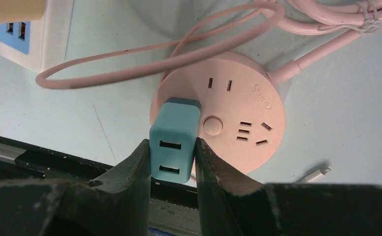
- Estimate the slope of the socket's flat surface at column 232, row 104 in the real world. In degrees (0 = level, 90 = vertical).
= 4°.
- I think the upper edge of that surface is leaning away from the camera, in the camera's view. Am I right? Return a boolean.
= False
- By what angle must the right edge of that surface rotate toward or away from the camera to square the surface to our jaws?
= Turn it 15° away from the camera.
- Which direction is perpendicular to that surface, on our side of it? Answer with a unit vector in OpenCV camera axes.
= x=-0.19, y=0.41, z=-0.89
